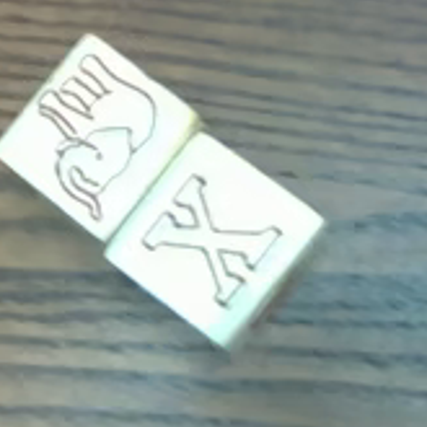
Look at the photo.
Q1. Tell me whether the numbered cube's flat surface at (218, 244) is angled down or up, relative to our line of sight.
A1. up

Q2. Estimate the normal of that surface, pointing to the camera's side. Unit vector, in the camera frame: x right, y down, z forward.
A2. [-0.07, -0.24, -0.97]

